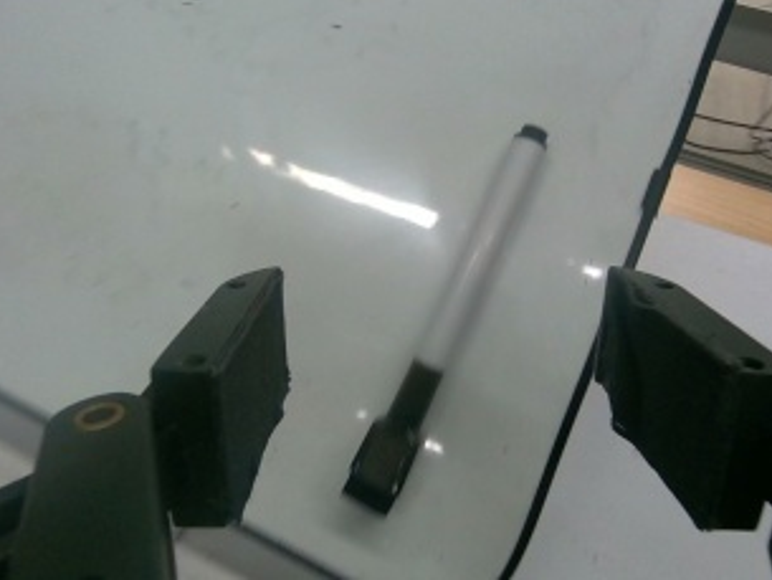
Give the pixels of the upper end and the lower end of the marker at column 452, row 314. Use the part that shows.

column 537, row 127 and column 365, row 504

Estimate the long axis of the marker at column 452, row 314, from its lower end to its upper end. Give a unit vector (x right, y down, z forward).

x=0.42, y=-0.90, z=0.06

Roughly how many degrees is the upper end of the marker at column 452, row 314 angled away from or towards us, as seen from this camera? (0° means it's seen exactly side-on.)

4° away

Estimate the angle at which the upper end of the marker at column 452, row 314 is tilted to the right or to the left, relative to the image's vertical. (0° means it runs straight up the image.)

24° right

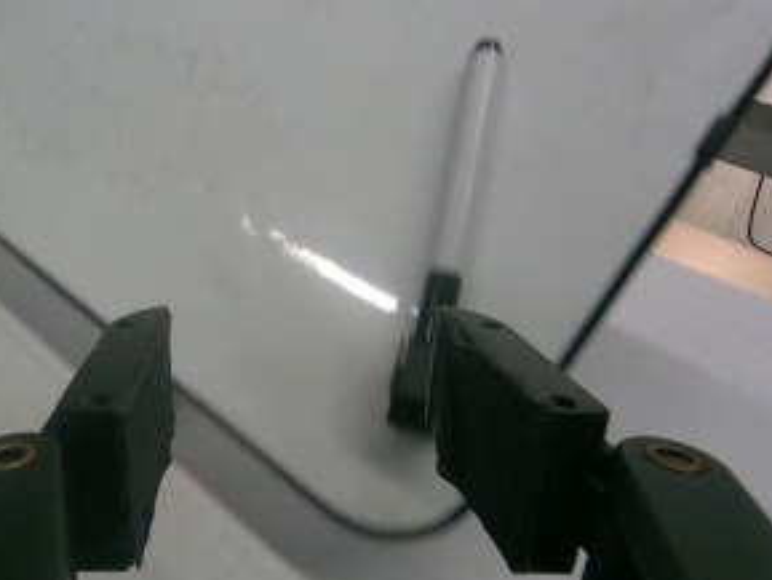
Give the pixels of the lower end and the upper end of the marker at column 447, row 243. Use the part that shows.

column 401, row 425 and column 498, row 38

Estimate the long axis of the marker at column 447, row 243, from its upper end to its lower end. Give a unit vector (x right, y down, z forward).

x=-0.24, y=0.93, z=-0.28

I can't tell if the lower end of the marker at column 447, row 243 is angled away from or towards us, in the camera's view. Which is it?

Towards

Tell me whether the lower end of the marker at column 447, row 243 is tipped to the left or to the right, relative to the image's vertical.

Left

